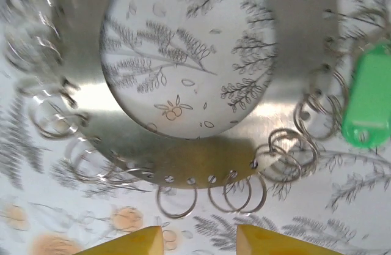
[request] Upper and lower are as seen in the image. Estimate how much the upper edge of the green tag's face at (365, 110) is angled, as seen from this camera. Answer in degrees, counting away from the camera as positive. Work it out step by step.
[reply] Normal (right, down, forward): [-0.18, 0.14, -0.97]
Result: -6
